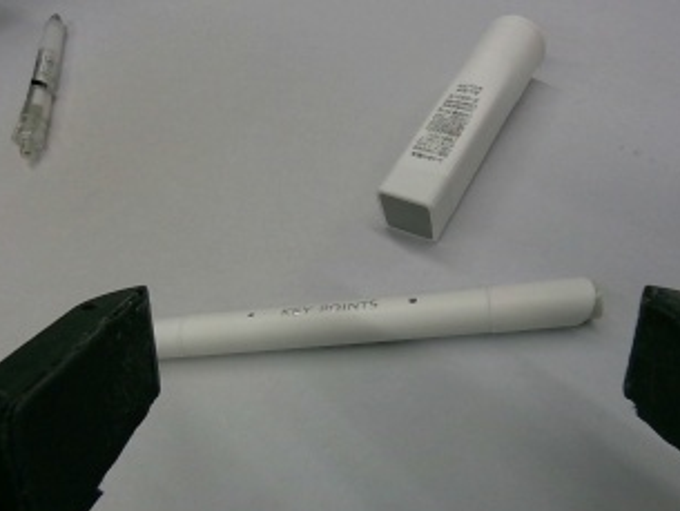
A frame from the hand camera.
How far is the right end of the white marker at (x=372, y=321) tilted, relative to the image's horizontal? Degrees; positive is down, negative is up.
-5
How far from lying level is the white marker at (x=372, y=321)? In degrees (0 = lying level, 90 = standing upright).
0 degrees.
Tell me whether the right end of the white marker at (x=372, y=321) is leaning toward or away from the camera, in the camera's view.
Toward the camera.
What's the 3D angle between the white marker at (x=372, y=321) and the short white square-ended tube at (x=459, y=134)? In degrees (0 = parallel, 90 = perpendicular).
58 degrees.
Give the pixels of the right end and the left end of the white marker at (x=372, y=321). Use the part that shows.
(x=599, y=302) and (x=155, y=339)
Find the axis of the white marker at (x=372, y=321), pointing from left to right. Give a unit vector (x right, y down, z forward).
(0.97, -0.11, -0.21)
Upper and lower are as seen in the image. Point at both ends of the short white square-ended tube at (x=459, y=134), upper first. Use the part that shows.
(x=531, y=21) and (x=398, y=230)
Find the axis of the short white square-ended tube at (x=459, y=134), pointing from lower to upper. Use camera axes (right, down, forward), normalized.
(0.53, -0.78, 0.35)
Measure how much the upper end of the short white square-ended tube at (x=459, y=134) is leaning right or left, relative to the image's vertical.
Right by 33 degrees.
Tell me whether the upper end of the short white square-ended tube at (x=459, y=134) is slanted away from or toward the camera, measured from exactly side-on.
Away from the camera.
